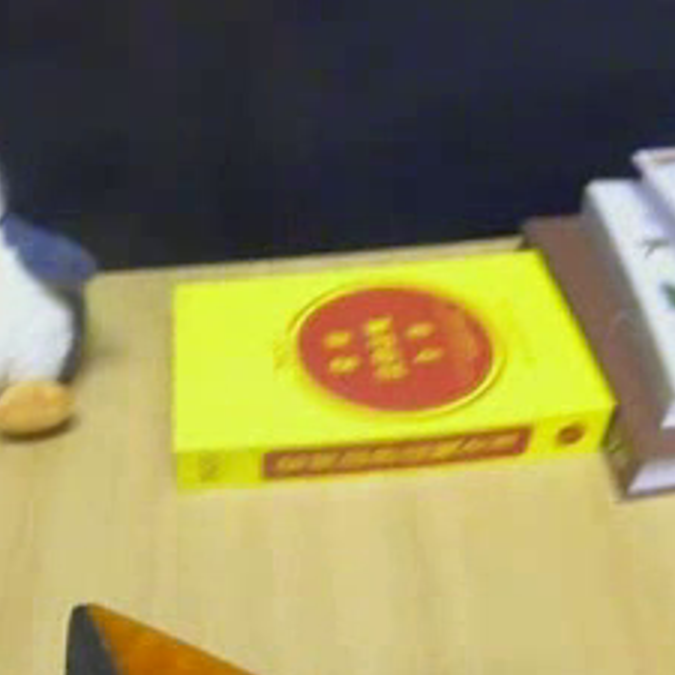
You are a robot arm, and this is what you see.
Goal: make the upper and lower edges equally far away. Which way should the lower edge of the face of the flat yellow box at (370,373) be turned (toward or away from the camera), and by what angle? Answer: turn it away from the camera by 48°
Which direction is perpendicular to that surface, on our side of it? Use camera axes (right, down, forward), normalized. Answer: x=0.03, y=-0.77, z=-0.64
